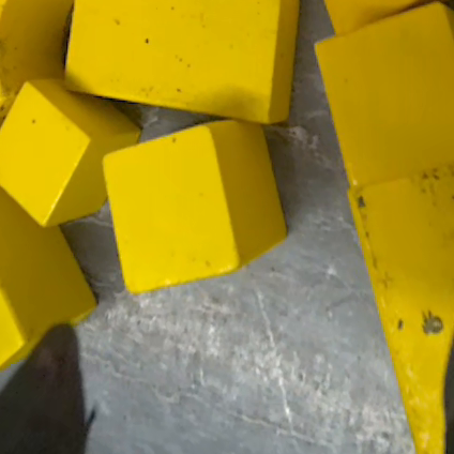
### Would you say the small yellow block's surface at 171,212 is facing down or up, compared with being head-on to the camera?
Down

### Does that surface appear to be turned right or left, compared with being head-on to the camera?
Left

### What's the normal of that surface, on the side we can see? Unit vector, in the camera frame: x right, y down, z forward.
(-0.39, 0.18, -0.90)

